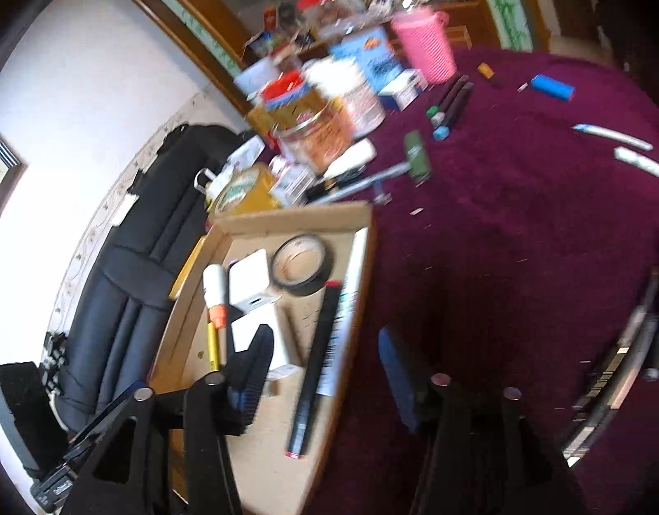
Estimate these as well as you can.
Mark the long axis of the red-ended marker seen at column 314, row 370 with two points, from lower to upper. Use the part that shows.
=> column 294, row 457 and column 334, row 281
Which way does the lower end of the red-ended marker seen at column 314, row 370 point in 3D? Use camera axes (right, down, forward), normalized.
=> (-0.20, 0.85, -0.49)
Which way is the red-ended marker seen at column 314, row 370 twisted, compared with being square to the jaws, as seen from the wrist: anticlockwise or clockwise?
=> Clockwise
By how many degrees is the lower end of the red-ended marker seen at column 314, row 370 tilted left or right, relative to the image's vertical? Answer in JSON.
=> {"direction": "left", "degrees": 13}
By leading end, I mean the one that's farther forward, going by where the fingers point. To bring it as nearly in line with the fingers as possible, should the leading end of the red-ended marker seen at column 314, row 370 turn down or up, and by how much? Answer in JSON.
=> {"turn": "down", "degrees": 47}
